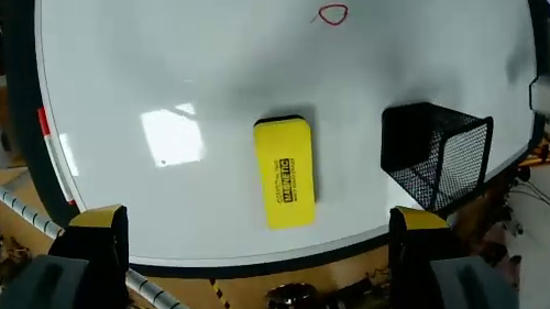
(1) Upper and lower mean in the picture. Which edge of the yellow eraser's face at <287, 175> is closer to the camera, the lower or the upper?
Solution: Upper.
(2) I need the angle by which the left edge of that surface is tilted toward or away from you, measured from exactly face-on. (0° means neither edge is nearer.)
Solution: Toward by 7°.
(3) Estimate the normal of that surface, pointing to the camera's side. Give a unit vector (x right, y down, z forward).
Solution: (0.06, 0.36, -0.93)
